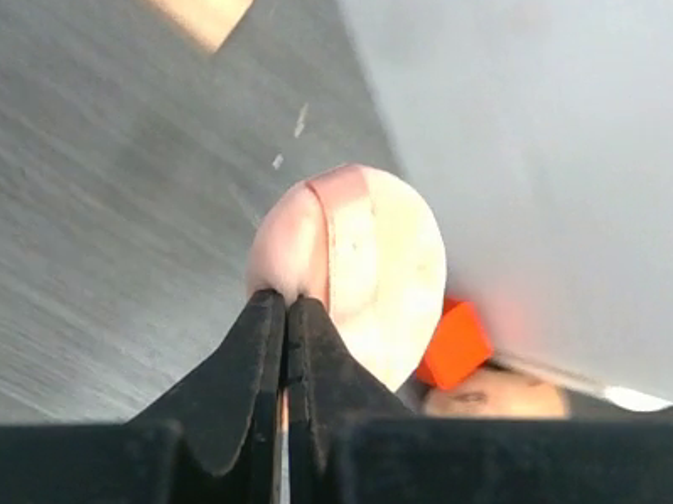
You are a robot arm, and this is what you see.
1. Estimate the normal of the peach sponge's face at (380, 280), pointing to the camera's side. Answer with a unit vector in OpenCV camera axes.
[0.55, 0.10, -0.83]
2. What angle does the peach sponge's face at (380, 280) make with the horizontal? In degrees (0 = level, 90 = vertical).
8 degrees.
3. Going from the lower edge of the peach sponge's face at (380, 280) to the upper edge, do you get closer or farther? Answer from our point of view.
Closer.
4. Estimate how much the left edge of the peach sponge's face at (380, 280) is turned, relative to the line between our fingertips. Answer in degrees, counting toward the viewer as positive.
30
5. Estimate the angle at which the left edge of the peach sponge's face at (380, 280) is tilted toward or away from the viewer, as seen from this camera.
Toward by 37 degrees.
